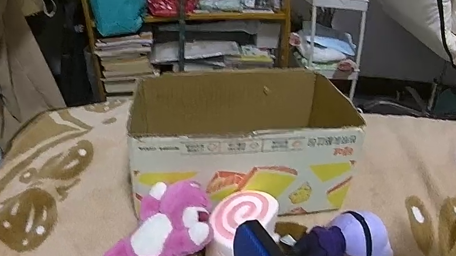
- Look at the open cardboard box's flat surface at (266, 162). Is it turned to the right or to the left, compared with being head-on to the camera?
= To the right
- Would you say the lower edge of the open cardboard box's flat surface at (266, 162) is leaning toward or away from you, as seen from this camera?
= Away from me
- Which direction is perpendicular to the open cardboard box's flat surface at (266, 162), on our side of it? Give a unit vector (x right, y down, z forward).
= x=0.15, y=0.53, z=-0.83
